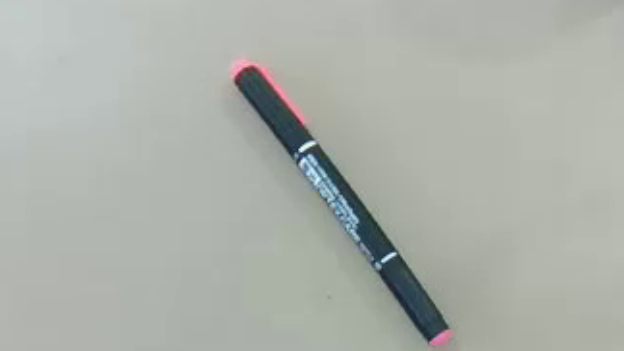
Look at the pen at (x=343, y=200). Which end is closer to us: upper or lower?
lower
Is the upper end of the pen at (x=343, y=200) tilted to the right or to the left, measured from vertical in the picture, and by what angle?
36 degrees left
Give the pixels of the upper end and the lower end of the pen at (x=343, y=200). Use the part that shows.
(x=236, y=62) and (x=443, y=343)
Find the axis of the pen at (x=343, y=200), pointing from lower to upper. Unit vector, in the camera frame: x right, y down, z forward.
(-0.55, -0.75, 0.36)
